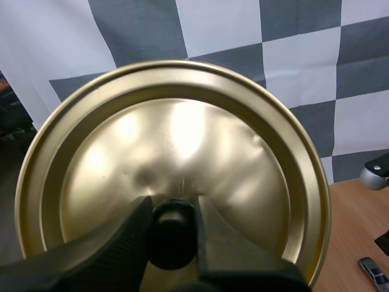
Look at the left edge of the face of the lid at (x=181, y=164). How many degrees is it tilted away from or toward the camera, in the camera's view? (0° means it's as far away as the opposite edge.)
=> away by 5°
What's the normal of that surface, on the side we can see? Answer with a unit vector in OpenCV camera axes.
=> (-0.04, 0.00, -1.00)
